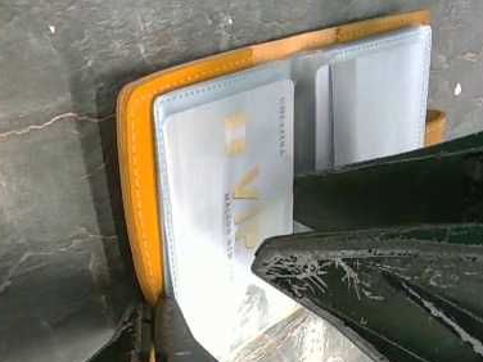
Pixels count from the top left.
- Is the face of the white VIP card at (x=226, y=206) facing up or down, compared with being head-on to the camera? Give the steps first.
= Normal (right, down, forward): (0.75, 0.18, -0.64)
Result: Down.
